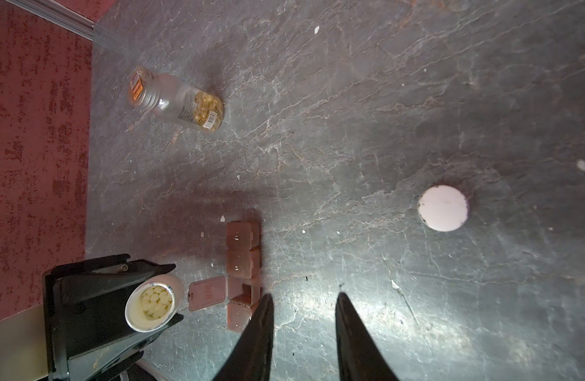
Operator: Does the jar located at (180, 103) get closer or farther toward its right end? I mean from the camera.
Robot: Farther
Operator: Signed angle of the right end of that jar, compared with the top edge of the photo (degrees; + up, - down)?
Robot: -23
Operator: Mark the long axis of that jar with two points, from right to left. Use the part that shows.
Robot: (222, 120) and (129, 81)
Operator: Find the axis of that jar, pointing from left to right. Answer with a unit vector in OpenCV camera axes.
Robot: (0.61, 0.09, 0.79)
